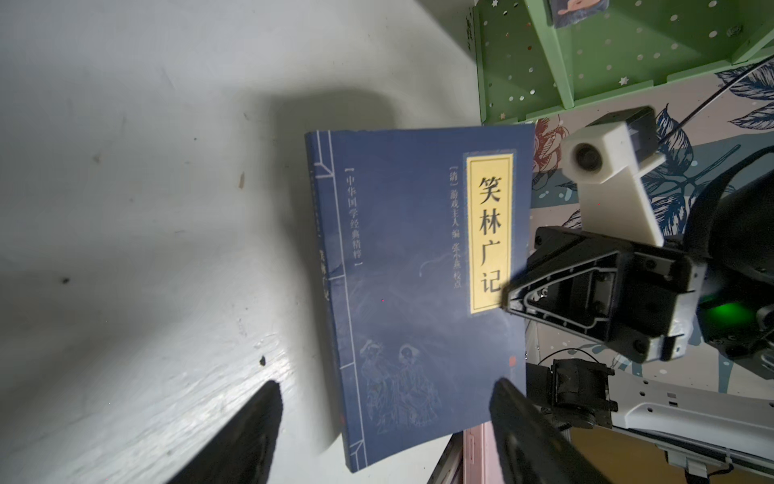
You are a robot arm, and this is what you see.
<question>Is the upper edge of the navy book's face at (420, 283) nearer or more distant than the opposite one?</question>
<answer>Nearer.</answer>
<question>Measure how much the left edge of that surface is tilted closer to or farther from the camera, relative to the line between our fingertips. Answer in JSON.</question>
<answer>{"direction": "closer", "degrees": 19}</answer>
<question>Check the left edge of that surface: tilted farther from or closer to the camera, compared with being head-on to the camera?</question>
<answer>Closer.</answer>
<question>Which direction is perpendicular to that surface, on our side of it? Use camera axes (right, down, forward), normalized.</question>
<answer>x=0.35, y=0.19, z=-0.92</answer>
